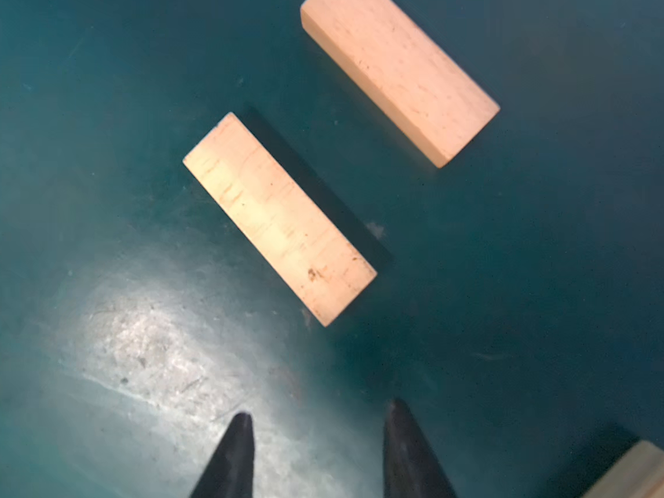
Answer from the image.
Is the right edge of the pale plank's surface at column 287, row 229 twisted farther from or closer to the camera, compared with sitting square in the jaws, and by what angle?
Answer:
3° closer to the camera
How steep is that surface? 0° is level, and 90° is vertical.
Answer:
2°
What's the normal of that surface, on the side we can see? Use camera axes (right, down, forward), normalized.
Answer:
(0.03, -0.03, -1.00)
